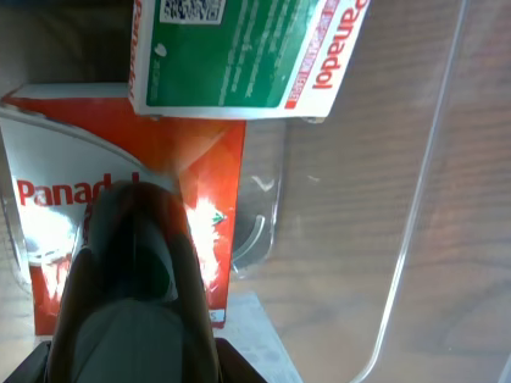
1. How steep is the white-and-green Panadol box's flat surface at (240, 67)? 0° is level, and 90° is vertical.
17 degrees
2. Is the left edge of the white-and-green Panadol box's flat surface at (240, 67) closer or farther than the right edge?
Closer
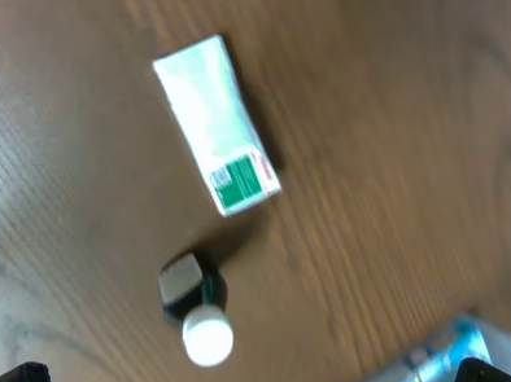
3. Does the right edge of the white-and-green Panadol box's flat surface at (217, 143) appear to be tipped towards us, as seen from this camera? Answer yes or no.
No
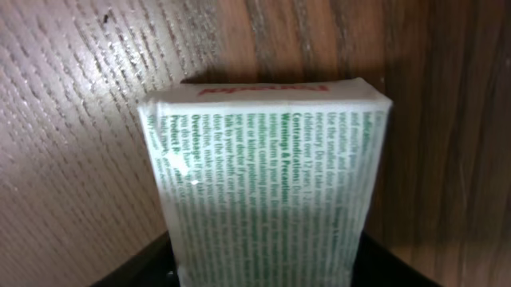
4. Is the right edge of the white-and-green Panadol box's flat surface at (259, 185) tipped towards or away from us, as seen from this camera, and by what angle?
1 degree towards us
